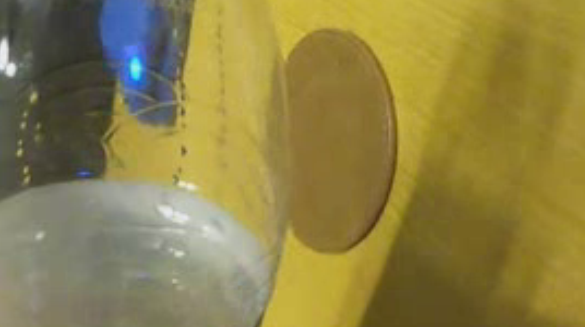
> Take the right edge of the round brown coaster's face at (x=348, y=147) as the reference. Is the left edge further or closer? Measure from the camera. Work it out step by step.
Normal (right, down, forward): (-0.88, 0.06, -0.47)
Result: further
